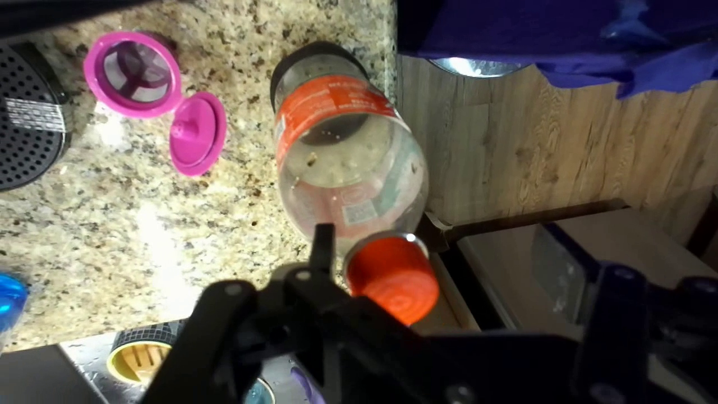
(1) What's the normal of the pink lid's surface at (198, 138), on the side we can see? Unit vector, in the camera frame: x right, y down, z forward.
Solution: x=-0.51, y=-0.12, z=-0.85
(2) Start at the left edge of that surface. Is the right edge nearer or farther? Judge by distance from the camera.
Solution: Nearer
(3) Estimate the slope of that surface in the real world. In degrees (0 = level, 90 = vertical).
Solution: 58 degrees
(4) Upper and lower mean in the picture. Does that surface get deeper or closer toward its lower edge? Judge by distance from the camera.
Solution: Closer
